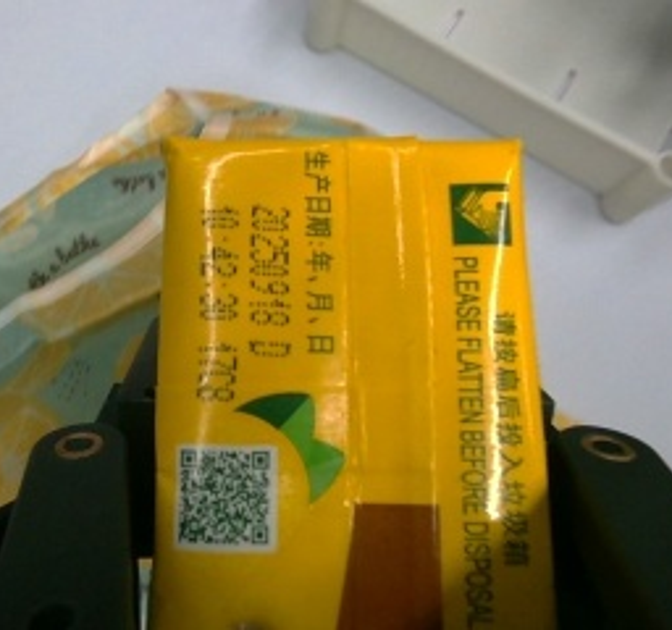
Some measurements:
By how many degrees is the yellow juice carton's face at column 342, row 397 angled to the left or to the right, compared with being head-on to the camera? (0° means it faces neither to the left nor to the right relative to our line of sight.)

9 degrees right

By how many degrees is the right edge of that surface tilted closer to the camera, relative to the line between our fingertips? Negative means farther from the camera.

-1

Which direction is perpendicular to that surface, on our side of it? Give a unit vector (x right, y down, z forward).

[0.15, -0.14, -0.98]

